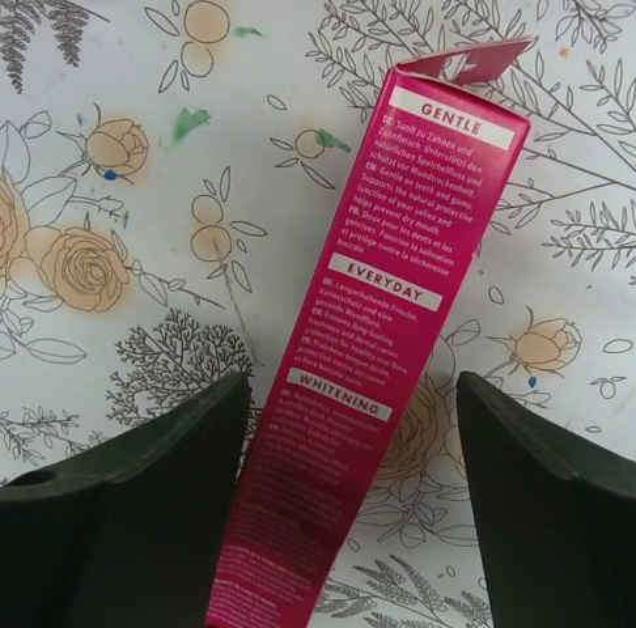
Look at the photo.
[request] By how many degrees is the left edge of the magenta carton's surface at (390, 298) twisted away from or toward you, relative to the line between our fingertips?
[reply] Away from me by 8 degrees
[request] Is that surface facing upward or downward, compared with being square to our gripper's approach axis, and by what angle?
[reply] Upward by 37 degrees
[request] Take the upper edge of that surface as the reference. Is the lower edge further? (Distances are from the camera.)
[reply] Yes
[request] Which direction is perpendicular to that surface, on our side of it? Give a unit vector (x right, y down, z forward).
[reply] x=-0.21, y=0.21, z=-0.95
